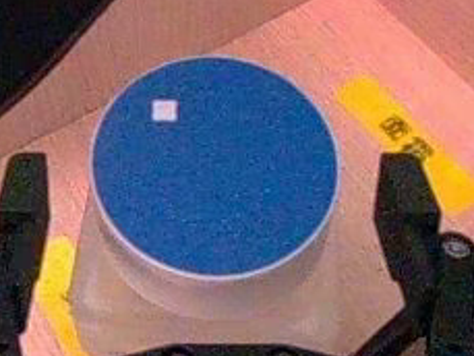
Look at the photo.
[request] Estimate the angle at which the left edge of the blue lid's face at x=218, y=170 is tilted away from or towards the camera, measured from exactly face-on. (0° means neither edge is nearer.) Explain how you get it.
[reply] Normal (right, down, forward): (-0.03, -0.49, -0.87)
Result: Away by 3°
